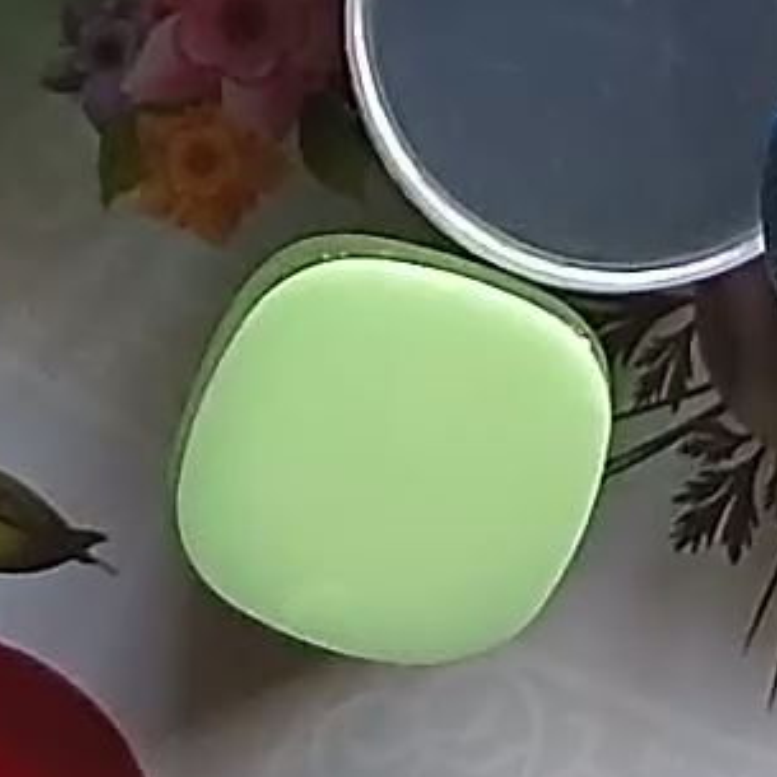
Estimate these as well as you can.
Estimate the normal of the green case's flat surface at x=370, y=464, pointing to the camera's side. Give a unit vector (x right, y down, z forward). x=0.02, y=0.04, z=-1.00
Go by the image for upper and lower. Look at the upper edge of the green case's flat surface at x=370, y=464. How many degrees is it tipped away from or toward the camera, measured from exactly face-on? 5° toward
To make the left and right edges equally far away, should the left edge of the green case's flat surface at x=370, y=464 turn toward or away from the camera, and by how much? 0°
